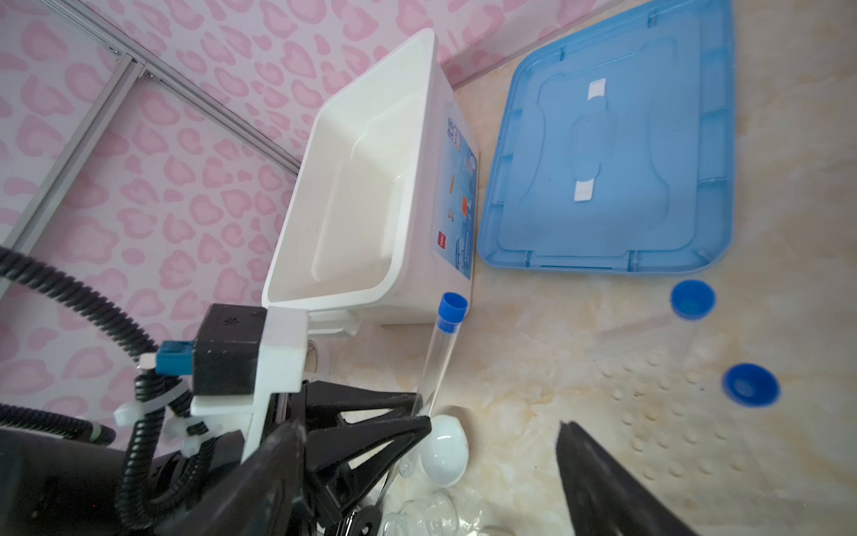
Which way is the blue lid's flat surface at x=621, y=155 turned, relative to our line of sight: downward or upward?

Up

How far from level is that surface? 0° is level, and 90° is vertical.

1 degree

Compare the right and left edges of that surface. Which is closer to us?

Right

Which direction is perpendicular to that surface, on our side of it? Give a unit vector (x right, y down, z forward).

(-0.58, -0.35, -0.73)

